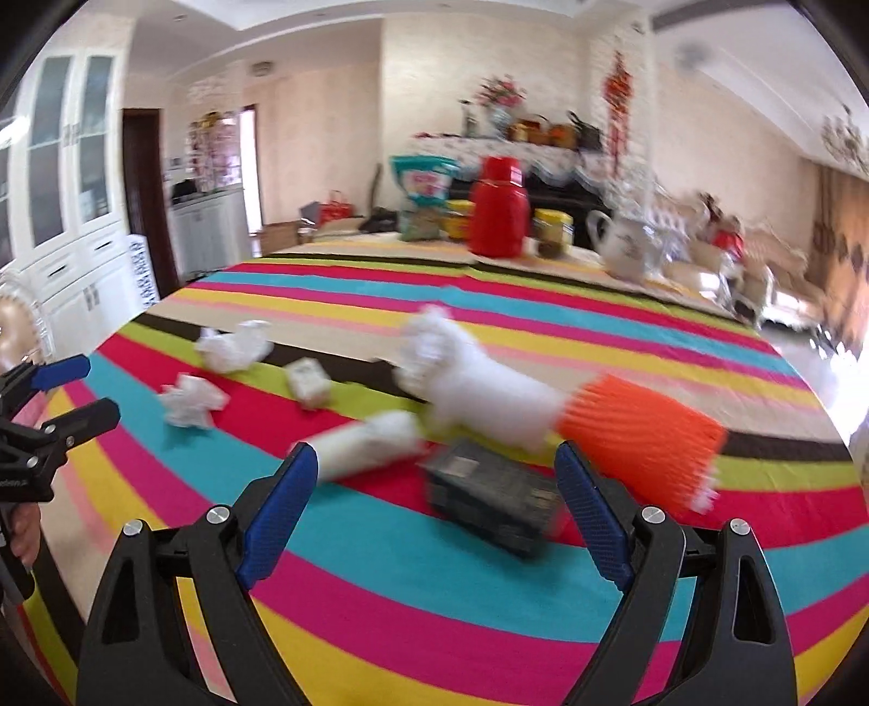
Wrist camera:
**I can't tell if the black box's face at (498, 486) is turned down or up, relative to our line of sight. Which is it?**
Up.

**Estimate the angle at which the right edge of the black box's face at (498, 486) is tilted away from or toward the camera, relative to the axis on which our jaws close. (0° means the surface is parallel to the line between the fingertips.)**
1 degree toward.

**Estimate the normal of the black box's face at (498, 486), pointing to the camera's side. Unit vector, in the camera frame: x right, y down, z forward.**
(-0.01, -0.88, -0.48)

